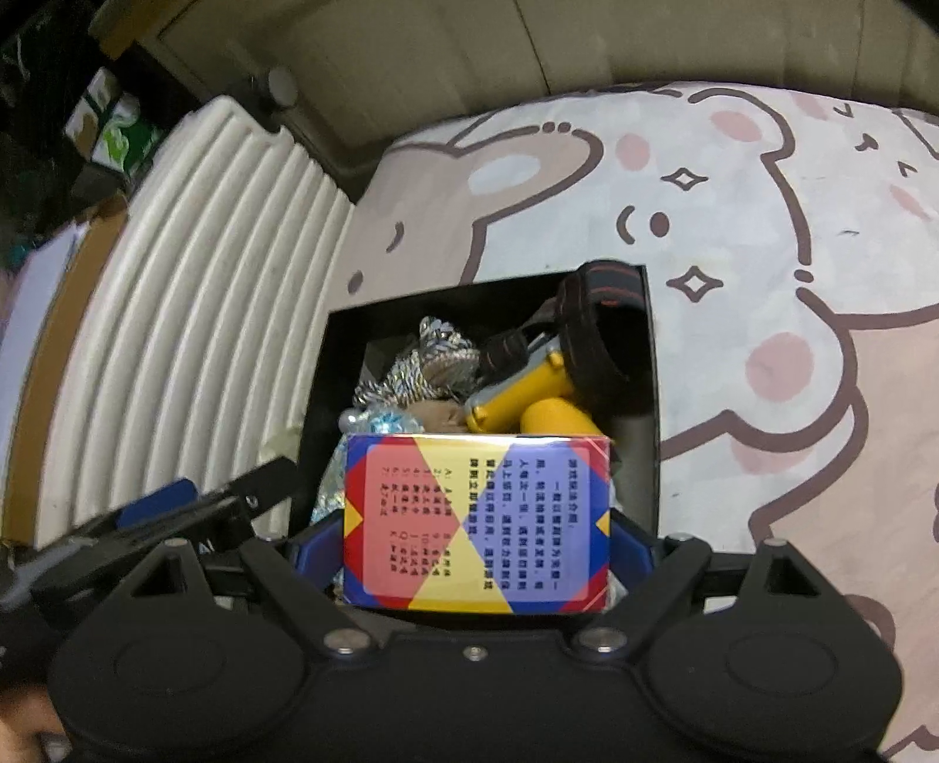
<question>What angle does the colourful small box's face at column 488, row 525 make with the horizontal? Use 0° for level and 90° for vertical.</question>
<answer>21°</answer>
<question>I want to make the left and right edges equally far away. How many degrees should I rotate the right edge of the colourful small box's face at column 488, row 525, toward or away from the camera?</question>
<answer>turn it 1° away from the camera</answer>
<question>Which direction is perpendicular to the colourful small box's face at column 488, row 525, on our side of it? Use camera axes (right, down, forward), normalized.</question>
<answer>x=-0.06, y=-0.30, z=-0.95</answer>
